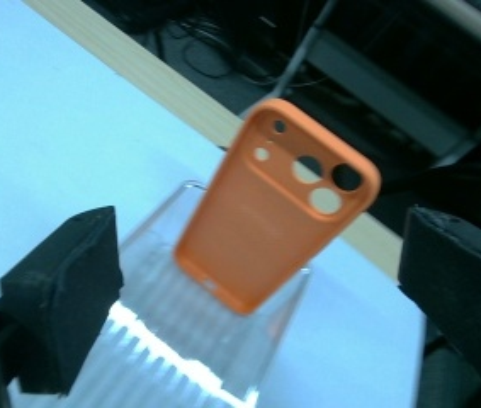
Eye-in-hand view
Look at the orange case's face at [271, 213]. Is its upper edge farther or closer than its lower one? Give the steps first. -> Normal (right, down, forward): x=-0.43, y=0.48, z=-0.76
Result: Closer.
